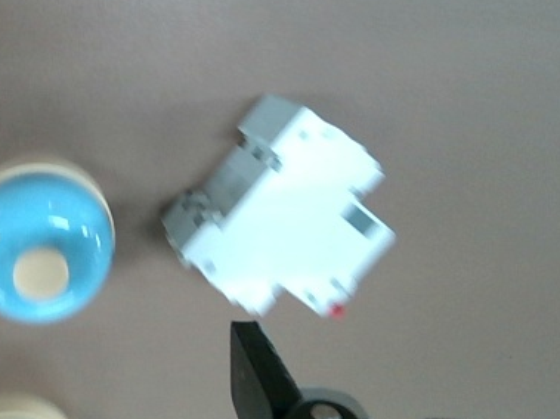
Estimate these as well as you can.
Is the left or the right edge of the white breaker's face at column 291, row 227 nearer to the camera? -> the left edge
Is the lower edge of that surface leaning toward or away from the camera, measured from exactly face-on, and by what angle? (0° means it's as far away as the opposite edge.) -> away from the camera by 25°
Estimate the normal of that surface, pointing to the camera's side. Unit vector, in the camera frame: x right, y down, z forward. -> x=0.40, y=0.35, z=-0.85
